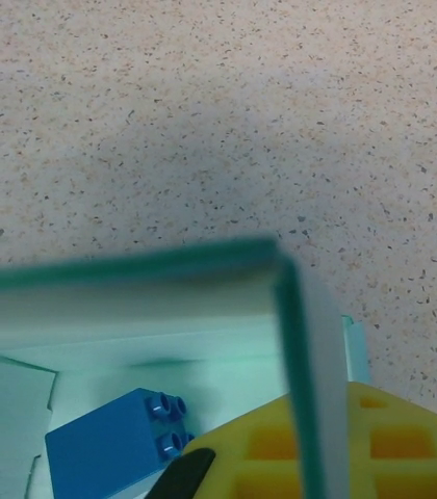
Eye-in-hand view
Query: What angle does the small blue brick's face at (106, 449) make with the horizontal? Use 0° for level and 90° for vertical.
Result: 2 degrees
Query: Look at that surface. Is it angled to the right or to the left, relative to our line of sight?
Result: to the left
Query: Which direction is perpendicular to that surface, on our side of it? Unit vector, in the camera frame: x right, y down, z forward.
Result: [-0.23, -0.42, -0.88]
